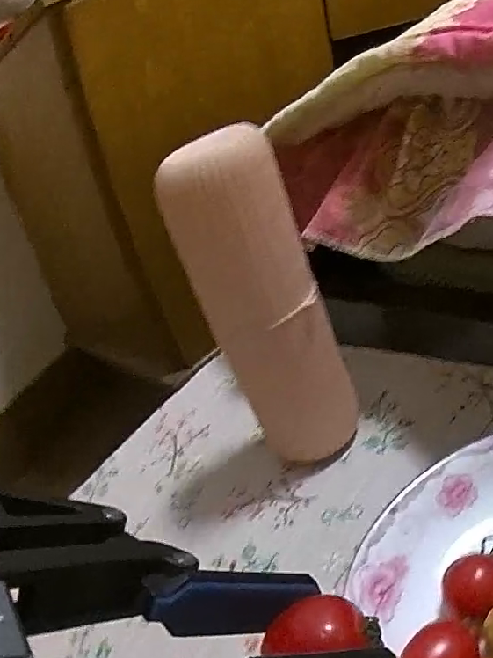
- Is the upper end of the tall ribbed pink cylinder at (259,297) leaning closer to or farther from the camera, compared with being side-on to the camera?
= closer to the camera
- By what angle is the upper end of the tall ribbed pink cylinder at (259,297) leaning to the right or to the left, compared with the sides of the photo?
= to the left by 22°
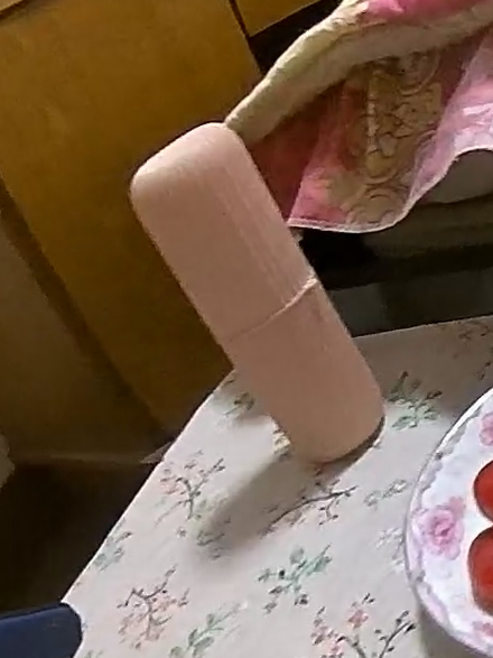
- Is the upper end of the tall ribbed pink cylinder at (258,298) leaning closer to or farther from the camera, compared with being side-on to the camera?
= closer to the camera
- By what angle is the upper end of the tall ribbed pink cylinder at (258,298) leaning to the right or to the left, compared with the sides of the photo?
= to the left by 31°
